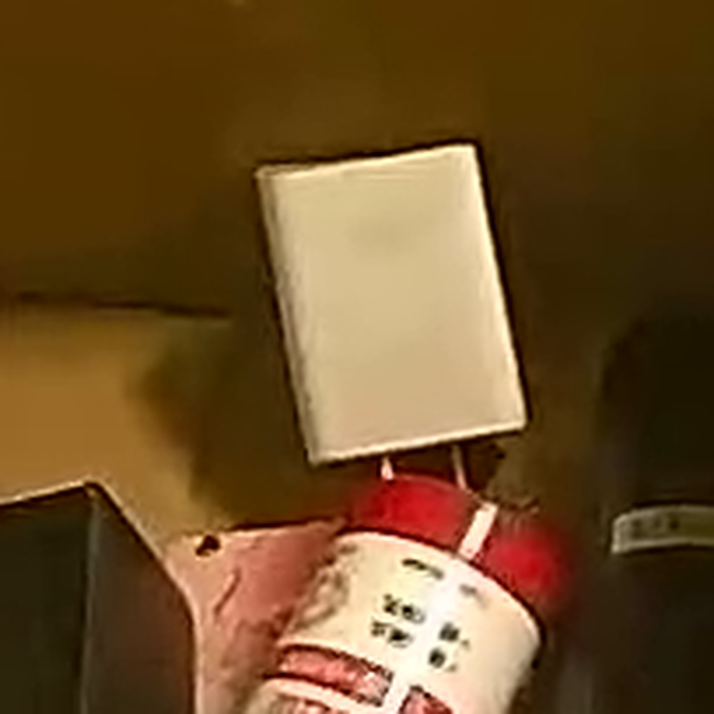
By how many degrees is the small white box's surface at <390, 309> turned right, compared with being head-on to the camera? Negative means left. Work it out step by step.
Normal (right, down, forward): x=-0.02, y=-0.02, z=-1.00
Result: 0
